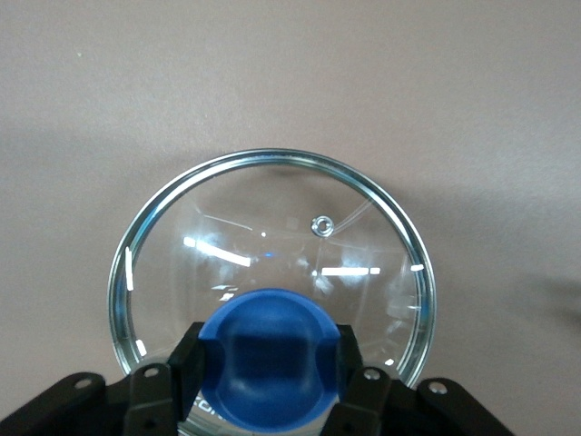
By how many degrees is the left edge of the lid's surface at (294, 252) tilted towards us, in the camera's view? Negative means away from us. -3
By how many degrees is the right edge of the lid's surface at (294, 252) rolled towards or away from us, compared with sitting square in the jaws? 3 degrees towards
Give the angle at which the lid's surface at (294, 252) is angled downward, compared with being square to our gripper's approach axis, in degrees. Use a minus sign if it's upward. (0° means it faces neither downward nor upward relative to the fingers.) -2
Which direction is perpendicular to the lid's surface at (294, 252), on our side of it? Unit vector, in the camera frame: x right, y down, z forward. (-0.06, 0.04, -1.00)
